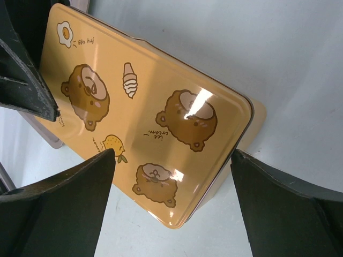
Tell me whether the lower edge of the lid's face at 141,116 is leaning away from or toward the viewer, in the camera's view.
away from the viewer

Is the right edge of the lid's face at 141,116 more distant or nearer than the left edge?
nearer

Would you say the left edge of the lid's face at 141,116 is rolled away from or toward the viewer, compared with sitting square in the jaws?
away from the viewer

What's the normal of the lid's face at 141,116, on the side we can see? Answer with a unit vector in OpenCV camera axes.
x=-0.46, y=0.22, z=-0.86

